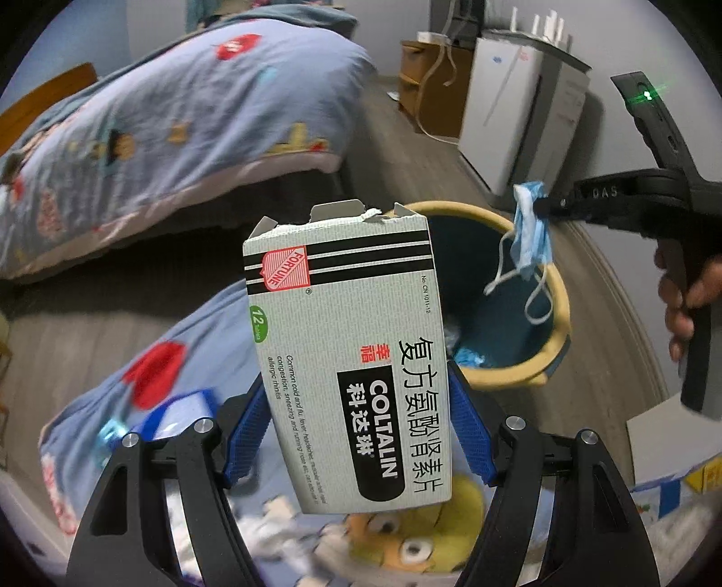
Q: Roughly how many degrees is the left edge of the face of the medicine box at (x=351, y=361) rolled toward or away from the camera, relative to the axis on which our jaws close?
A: away by 1 deg
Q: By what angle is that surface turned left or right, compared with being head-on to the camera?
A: left by 2 deg
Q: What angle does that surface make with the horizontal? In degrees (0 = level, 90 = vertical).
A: 35 deg
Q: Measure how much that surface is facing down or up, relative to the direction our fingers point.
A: up by 16 deg
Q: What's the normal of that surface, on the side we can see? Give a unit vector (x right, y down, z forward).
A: (0.00, -0.03, -1.00)
